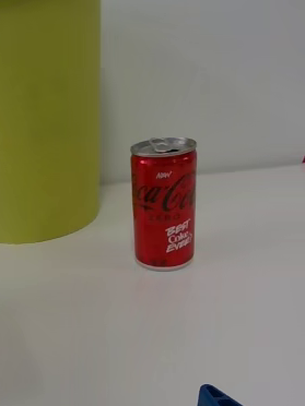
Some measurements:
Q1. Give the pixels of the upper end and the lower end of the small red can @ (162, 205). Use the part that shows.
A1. (160, 138) and (164, 270)

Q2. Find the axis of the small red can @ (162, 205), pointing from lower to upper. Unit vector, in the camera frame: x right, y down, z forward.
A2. x=-0.05, y=-0.93, z=-0.37

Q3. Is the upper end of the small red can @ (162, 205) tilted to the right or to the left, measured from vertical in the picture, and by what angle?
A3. Left by 2 degrees.

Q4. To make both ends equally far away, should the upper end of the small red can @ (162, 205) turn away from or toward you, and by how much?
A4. Turn it away from me by 22 degrees.

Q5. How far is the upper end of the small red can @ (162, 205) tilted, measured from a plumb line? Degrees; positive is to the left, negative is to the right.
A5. 1

